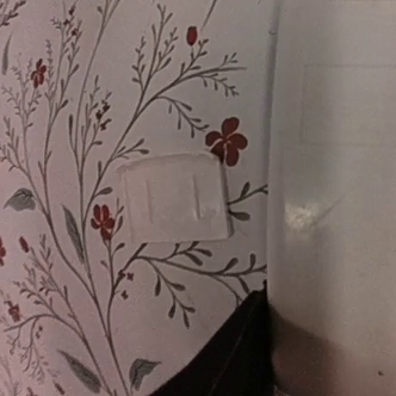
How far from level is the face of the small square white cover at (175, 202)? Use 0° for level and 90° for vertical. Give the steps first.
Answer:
Normal (right, down, forward): (-0.50, 0.06, -0.87)
Up: (-0.49, 0.07, -0.87)
Result: 1 degree
